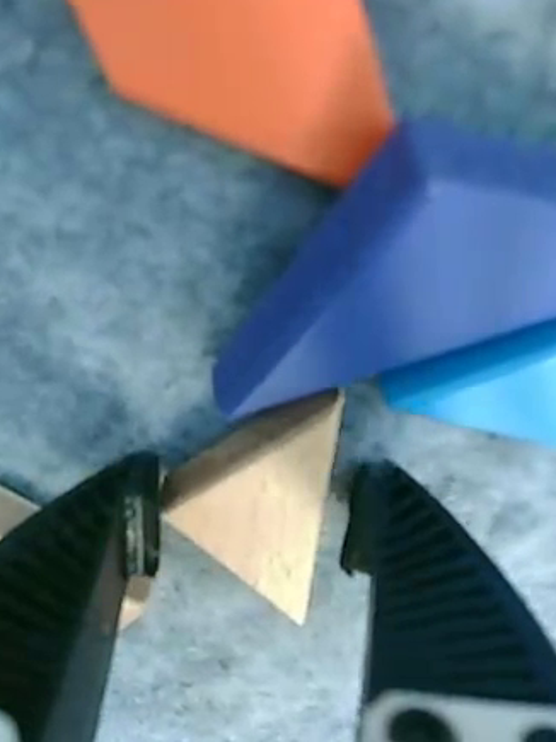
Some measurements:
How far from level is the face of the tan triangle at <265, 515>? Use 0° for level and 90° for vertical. 3 degrees
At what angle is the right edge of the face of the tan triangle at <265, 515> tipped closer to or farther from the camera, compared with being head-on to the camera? Closer to the camera by 1 degree
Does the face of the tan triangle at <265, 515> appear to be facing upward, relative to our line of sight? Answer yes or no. No
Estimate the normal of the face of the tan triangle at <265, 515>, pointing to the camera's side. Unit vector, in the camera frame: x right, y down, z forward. x=0.01, y=0.58, z=-0.82
